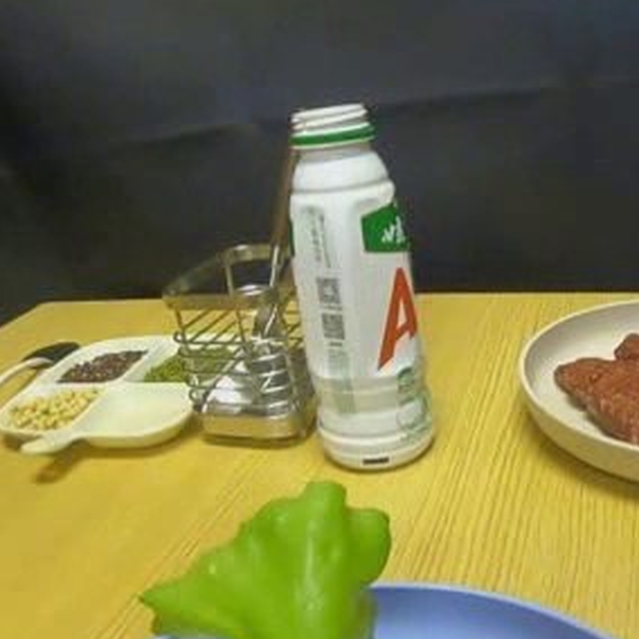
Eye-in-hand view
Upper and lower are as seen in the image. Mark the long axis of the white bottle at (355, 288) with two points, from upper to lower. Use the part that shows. (328, 107) and (378, 470)
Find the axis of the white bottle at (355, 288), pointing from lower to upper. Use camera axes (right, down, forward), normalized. [-0.13, -0.96, -0.27]
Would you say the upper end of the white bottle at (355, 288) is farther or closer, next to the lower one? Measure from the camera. Closer.
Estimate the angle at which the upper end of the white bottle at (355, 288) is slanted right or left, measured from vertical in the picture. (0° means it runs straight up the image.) Left by 8 degrees.
